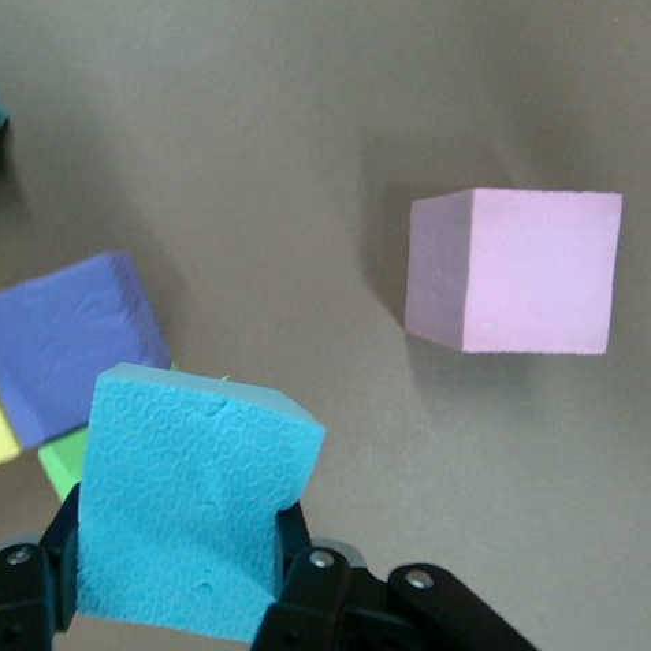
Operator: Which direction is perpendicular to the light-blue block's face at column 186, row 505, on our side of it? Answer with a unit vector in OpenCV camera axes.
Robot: x=0.28, y=0.05, z=-0.96
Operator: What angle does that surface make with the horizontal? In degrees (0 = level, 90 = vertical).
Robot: 5°
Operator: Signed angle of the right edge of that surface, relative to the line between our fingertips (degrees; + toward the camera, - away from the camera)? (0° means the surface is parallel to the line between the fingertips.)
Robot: -5
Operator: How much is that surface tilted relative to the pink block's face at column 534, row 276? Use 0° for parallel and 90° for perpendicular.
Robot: 4°
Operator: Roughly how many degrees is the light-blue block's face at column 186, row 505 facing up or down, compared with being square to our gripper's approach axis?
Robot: 2° up
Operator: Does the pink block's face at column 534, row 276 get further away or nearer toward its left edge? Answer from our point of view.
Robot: Nearer
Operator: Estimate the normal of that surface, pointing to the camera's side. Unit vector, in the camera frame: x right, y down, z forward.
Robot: x=0.24, y=0.12, z=-0.96
